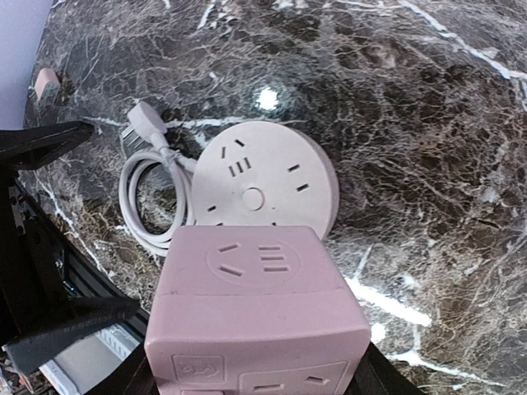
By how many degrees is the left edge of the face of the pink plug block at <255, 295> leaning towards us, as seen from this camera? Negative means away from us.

4

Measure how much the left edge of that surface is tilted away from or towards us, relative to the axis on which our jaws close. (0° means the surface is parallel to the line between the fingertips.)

3° towards.

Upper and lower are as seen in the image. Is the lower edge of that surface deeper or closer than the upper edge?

Closer.

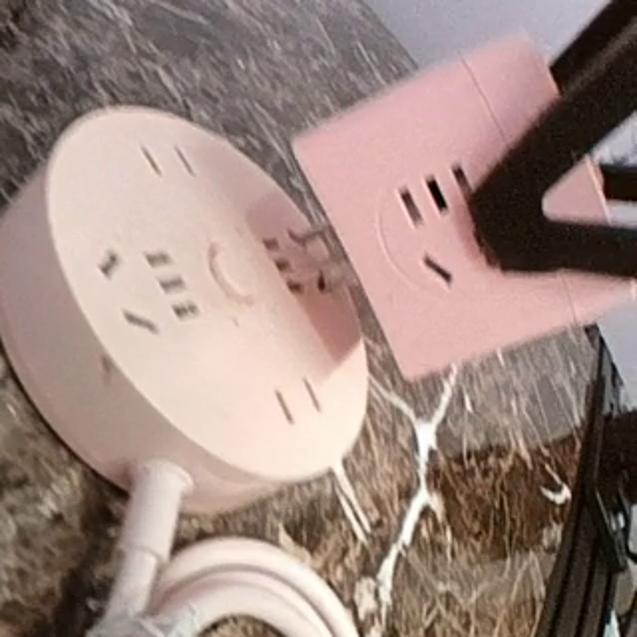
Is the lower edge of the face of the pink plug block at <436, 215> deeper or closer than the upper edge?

Deeper.

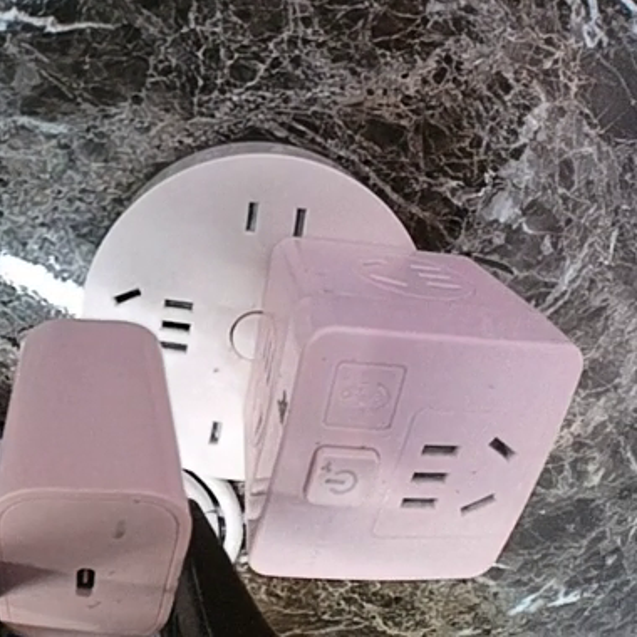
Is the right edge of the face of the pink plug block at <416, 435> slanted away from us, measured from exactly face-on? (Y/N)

Y

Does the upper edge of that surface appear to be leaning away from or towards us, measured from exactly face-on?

Towards.

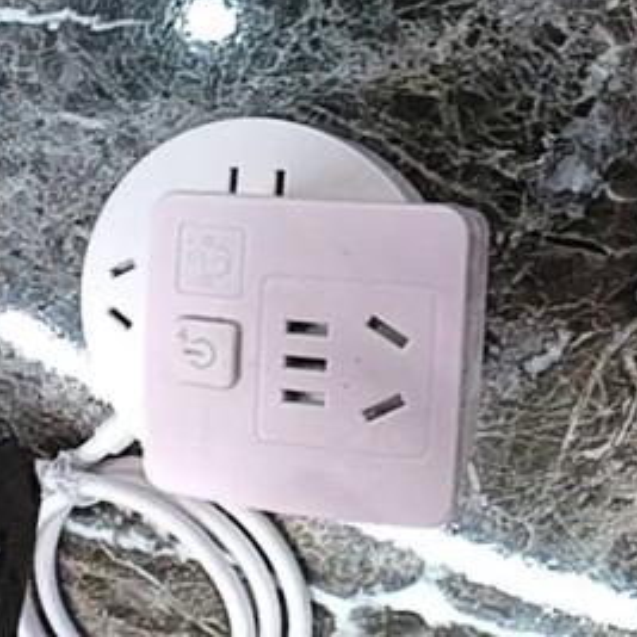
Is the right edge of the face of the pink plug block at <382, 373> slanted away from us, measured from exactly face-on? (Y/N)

N

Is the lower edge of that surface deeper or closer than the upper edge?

Deeper.

